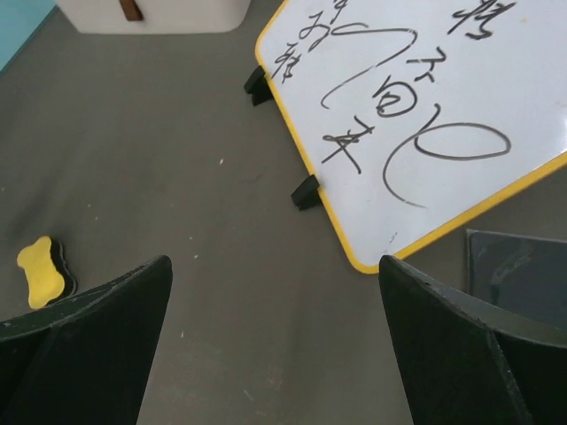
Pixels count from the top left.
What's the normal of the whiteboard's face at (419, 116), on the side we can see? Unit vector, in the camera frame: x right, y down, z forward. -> x=-0.69, y=-0.12, z=-0.71
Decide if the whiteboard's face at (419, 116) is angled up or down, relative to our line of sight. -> Up
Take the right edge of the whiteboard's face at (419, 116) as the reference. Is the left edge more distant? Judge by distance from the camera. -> Yes
